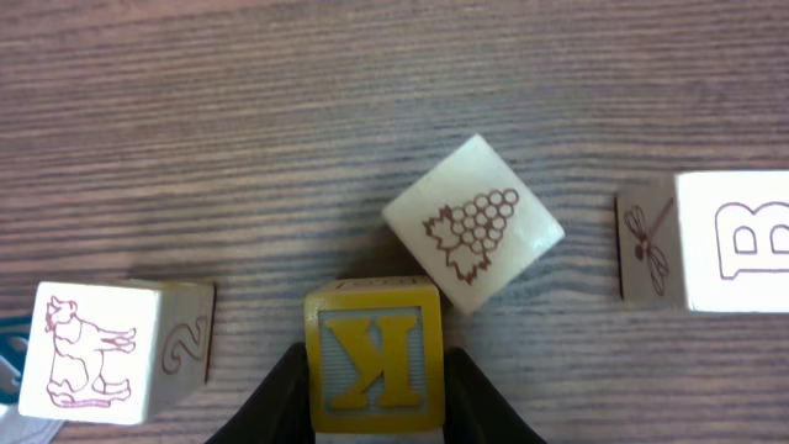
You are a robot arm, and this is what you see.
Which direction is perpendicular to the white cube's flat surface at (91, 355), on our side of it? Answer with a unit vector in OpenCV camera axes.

(-0.02, -0.14, -0.99)

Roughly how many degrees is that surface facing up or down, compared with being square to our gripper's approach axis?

Up by 33°

